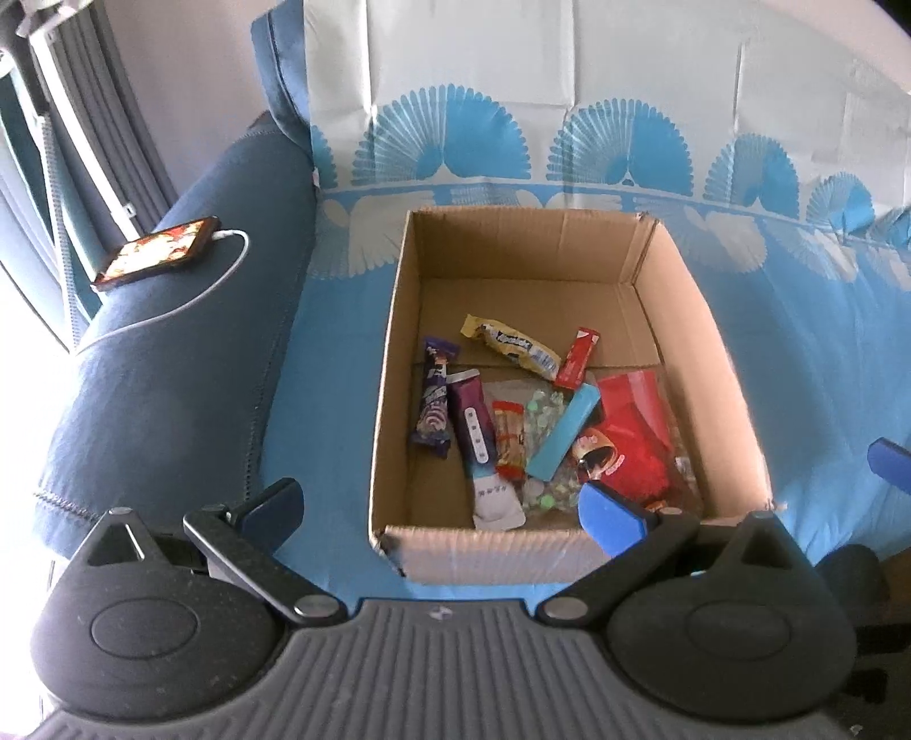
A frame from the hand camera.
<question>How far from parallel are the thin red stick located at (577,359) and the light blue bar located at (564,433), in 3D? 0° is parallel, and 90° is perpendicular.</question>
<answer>10 degrees</answer>
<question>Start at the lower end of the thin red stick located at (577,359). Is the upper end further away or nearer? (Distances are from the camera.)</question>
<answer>further away</answer>
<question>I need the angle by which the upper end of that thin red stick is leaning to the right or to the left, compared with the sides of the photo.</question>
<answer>right by 25 degrees</answer>
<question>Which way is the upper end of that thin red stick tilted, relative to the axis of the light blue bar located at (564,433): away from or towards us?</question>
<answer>away</answer>
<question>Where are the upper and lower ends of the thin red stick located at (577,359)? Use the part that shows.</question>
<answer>(591,328) and (562,390)</answer>
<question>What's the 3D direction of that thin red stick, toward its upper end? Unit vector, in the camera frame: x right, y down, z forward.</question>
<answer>x=0.49, y=-0.67, z=0.56</answer>
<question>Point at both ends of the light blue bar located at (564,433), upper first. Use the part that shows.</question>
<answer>(593,385) and (534,480)</answer>
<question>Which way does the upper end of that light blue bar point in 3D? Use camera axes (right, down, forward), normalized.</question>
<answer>x=0.59, y=-0.70, z=0.41</answer>
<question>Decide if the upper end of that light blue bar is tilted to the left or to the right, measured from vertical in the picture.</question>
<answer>right</answer>
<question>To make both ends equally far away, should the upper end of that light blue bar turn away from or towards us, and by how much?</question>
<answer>turn it towards us by 27 degrees</answer>
